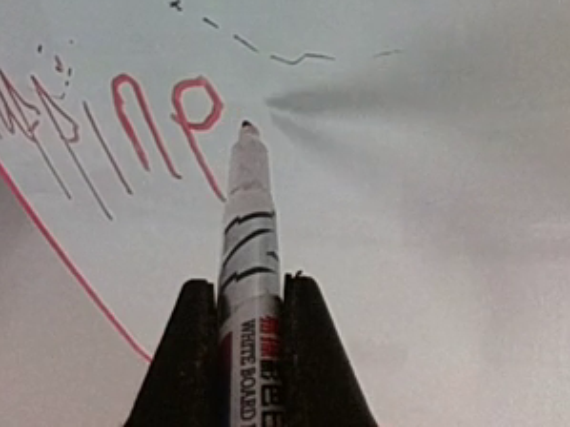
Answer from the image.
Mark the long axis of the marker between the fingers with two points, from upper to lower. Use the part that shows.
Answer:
(x=249, y=122) and (x=250, y=426)
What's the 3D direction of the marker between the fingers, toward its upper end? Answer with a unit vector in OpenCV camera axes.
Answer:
x=-0.05, y=-0.51, z=0.86
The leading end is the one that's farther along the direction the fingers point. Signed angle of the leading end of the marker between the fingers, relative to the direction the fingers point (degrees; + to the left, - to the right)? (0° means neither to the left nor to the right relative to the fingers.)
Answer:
0
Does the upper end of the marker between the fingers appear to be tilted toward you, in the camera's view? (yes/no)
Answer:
no
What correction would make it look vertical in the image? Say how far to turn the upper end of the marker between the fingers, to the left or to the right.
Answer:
0°
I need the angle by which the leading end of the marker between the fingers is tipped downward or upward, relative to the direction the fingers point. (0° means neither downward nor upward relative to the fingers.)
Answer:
down by 17°
